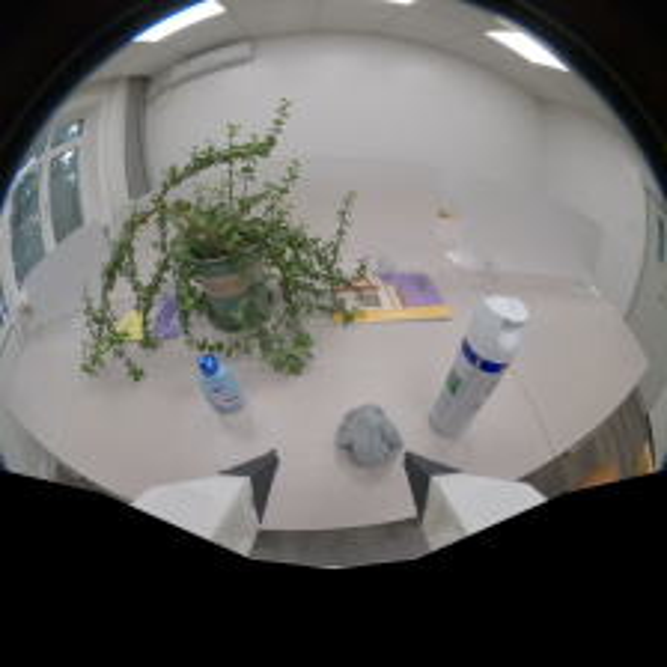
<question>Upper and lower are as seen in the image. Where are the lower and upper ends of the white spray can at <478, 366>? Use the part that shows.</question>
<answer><439, 434> and <510, 295></answer>
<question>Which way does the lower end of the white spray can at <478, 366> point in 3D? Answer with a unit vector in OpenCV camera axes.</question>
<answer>[-0.01, 0.77, 0.63]</answer>
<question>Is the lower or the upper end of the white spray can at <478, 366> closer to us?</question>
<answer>The upper end.</answer>
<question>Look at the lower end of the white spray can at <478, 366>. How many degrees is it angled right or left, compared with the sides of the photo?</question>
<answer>Left by 27 degrees.</answer>
